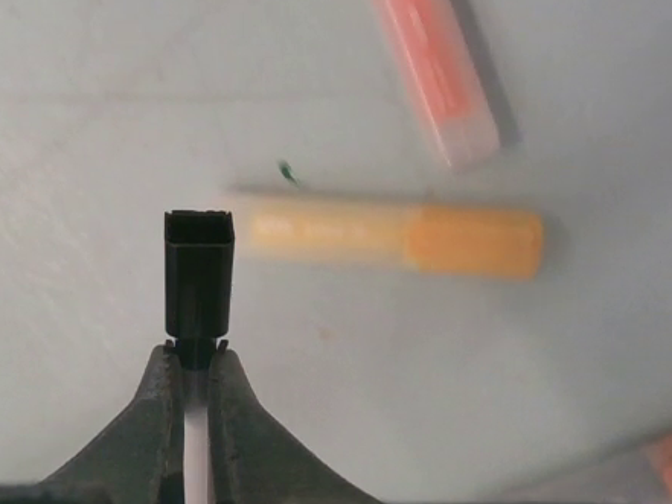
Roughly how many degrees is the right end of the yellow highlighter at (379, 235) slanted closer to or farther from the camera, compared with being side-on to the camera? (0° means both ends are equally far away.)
Closer to the camera by 1 degree
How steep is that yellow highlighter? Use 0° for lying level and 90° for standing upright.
3 degrees
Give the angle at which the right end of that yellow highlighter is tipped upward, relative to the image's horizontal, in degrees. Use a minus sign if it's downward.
-4
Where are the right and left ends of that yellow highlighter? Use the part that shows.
(543, 246) and (230, 225)
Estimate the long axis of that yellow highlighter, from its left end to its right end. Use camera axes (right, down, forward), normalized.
x=0.99, y=0.08, z=-0.08
